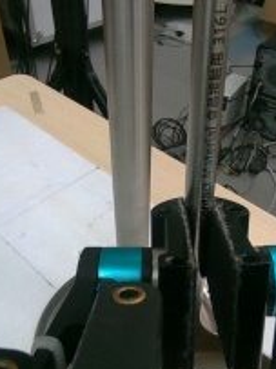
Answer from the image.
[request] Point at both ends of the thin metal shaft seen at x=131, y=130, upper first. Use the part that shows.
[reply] x=128, y=0 and x=134, y=244
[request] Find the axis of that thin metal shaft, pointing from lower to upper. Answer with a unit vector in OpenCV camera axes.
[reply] x=-0.01, y=-0.80, z=-0.60
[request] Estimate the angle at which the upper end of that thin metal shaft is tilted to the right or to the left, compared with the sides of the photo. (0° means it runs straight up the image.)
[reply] To the left by 1 degree.
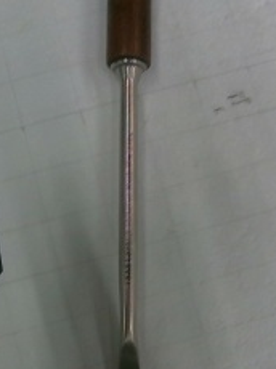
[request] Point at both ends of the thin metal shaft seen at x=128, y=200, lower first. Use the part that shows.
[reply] x=126, y=342 and x=129, y=60
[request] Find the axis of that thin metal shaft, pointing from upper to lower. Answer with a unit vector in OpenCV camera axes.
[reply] x=-0.01, y=1.00, z=-0.08
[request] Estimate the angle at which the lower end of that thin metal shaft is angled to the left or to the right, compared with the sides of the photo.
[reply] 0 degrees.
